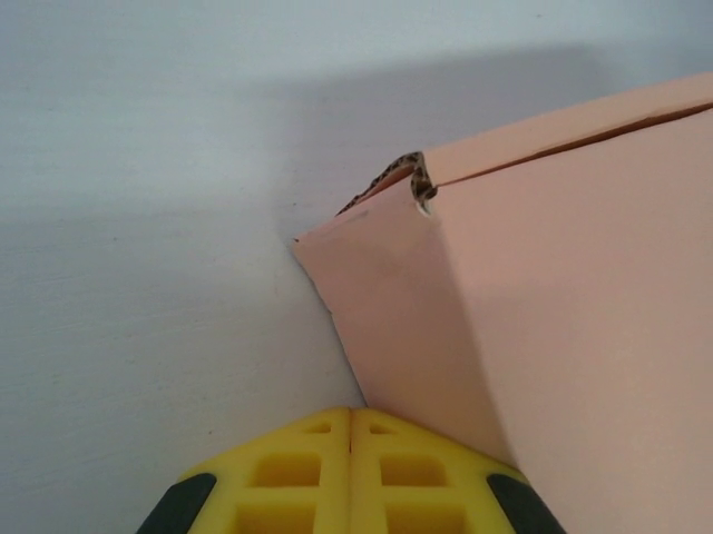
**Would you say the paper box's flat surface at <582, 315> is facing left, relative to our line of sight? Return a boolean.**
False

